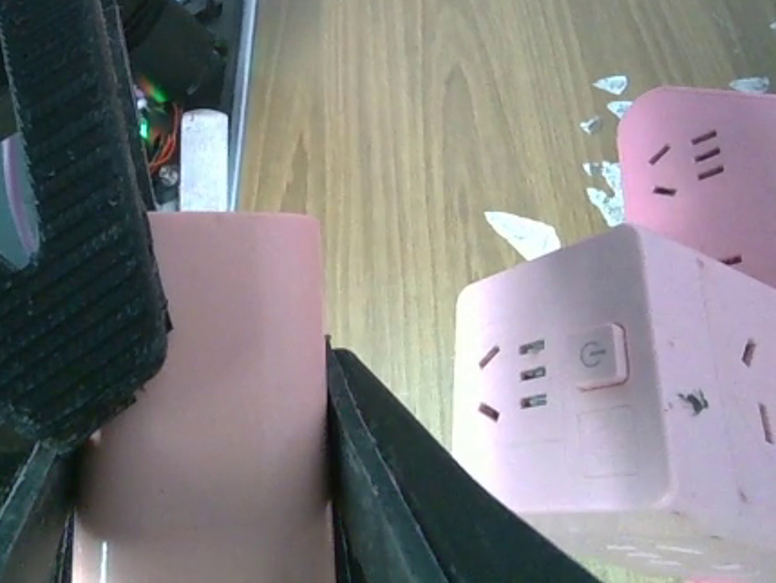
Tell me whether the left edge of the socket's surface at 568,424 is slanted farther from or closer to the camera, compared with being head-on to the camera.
Farther from the camera.
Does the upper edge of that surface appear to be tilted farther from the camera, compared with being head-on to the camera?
Yes.
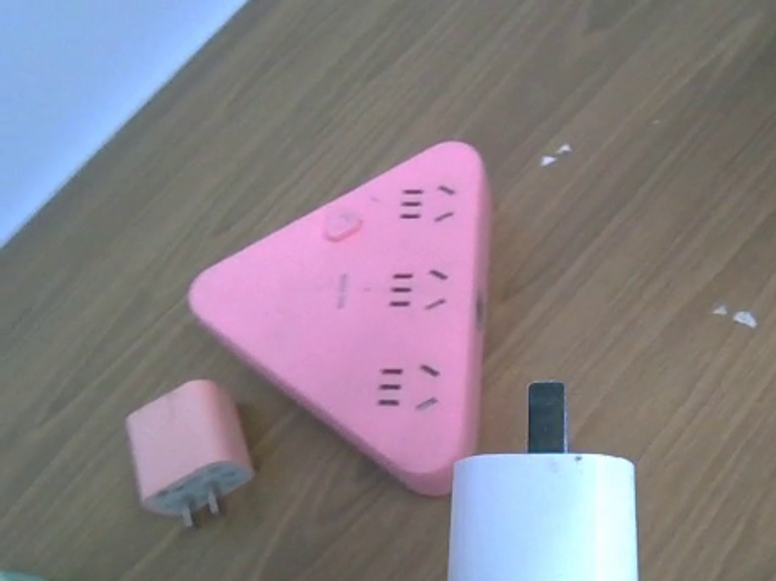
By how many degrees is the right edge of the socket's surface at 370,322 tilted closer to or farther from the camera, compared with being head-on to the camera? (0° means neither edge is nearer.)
17 degrees closer to the camera.
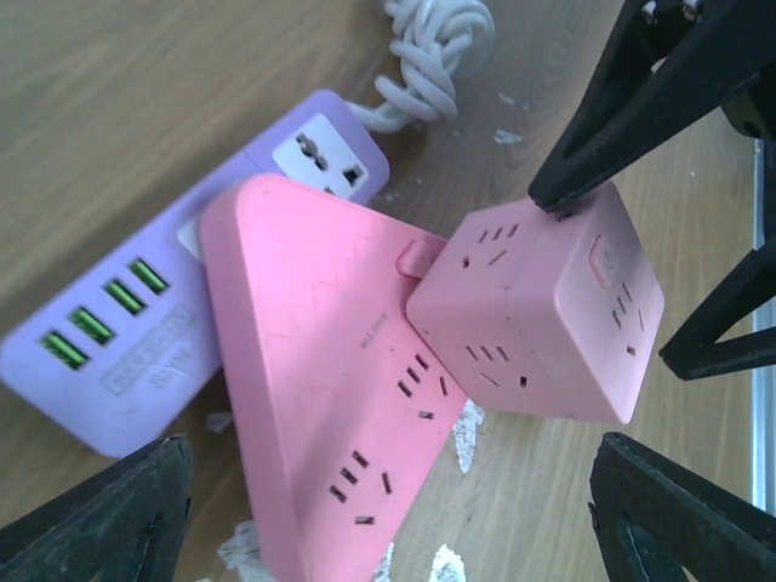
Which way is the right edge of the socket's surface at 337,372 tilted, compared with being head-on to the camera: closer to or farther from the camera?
Farther from the camera.
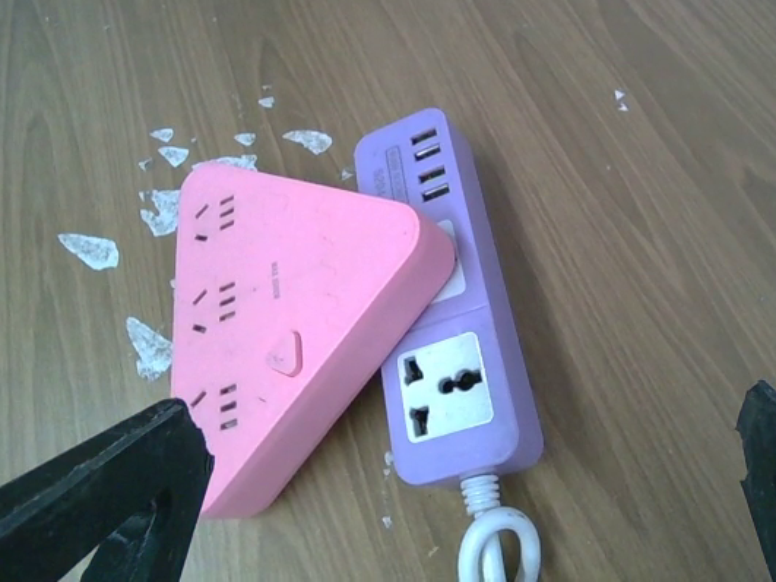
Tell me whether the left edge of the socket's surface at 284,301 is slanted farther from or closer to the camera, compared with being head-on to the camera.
Farther from the camera.
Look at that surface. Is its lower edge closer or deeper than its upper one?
Closer.
